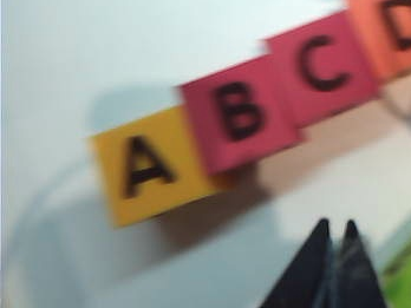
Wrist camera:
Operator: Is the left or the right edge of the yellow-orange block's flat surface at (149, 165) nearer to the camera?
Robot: the right edge
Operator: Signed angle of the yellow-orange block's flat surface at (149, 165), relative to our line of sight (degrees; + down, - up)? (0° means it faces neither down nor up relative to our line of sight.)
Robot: 2
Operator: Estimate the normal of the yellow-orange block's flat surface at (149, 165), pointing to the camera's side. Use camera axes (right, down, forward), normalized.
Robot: [-0.29, 0.02, -0.96]
